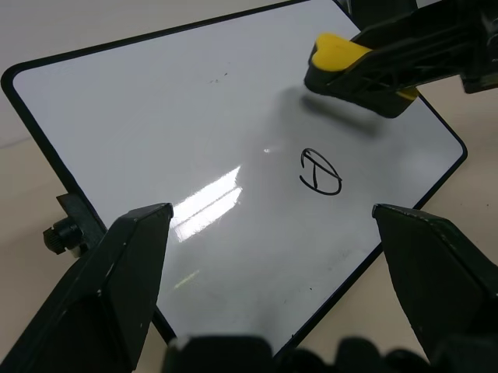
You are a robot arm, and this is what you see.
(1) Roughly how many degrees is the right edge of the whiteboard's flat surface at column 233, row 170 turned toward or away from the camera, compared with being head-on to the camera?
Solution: Away from the camera by 19 degrees.
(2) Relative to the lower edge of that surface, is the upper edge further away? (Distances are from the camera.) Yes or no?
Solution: Yes.
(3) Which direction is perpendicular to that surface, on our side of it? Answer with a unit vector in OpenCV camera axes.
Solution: (0.33, -0.40, -0.85)
